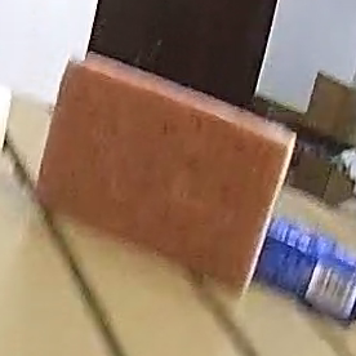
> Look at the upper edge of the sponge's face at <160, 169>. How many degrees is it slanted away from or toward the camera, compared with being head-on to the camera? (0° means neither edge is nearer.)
5° toward
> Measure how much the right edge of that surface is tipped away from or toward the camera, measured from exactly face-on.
11° toward
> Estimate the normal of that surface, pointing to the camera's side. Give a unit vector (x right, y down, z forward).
(-0.17, 0.10, -0.98)
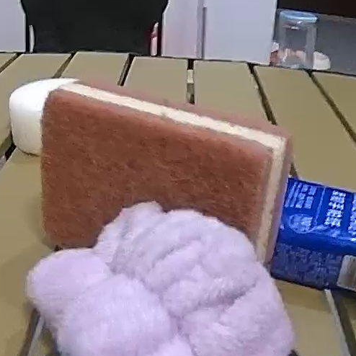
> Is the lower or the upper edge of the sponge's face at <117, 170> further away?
lower
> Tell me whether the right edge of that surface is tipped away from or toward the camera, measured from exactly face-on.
toward
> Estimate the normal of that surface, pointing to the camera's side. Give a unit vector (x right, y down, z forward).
(-0.49, 0.34, -0.80)
